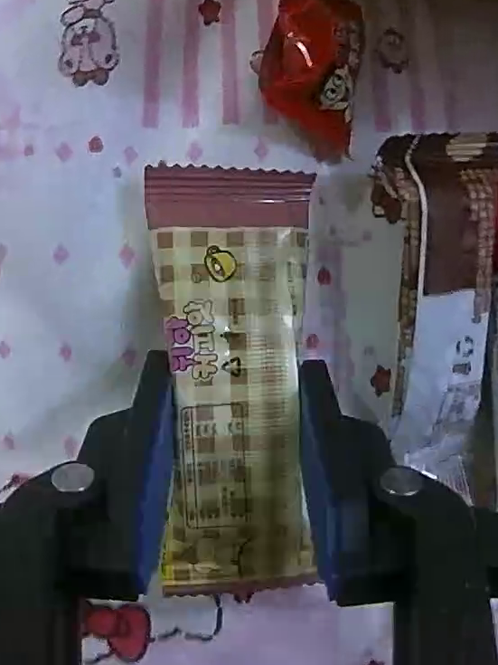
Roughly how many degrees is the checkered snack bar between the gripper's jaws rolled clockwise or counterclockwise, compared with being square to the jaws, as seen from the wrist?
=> 1 degree counterclockwise
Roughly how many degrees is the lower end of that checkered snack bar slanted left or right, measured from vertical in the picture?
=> 0 degrees
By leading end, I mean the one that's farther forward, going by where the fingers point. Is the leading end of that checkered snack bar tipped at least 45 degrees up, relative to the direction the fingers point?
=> yes
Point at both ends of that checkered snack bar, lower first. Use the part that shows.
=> 231,592 and 229,164
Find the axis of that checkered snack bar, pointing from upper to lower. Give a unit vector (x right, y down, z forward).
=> [0.01, 1.00, 0.06]
